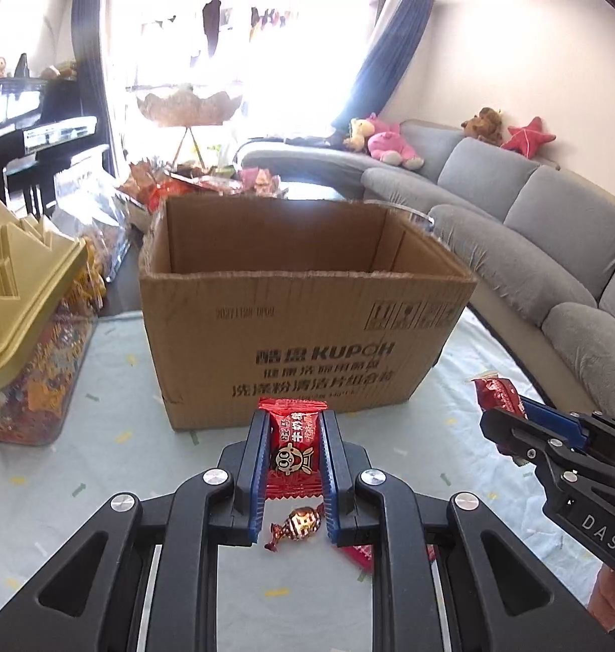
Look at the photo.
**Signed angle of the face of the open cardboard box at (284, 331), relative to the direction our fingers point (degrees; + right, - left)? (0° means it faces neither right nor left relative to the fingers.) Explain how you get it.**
Normal (right, down, forward): [0.26, 0.66, -0.71]
Fingers: [-0.06, -0.22, 0.97]
Result: 15

